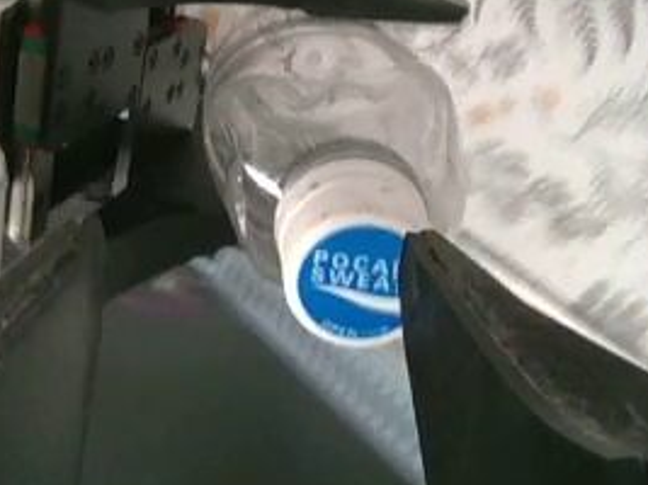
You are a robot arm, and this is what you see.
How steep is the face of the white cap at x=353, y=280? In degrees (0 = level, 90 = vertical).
45 degrees
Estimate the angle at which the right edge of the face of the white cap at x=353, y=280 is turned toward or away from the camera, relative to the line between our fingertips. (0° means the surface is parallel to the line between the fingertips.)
3 degrees toward
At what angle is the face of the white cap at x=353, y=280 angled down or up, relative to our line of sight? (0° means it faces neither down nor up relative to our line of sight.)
26 degrees down
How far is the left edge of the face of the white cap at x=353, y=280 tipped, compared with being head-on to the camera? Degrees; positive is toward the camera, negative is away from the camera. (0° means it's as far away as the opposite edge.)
2
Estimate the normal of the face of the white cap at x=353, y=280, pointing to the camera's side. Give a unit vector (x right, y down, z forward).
x=0.00, y=0.40, z=-0.92
